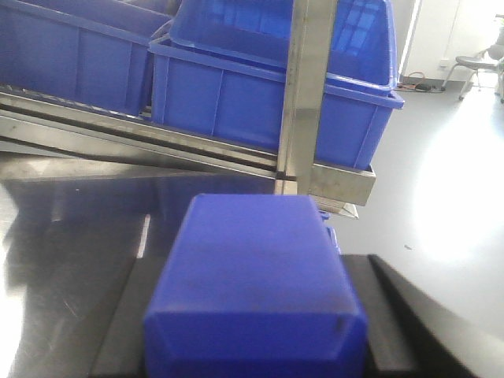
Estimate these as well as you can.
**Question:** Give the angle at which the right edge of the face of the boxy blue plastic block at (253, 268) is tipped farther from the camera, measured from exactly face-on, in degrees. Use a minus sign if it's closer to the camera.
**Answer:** -2

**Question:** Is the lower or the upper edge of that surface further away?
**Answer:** The upper edge

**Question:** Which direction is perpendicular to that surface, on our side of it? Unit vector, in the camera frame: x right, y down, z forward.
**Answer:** (-0.02, -0.92, -0.39)

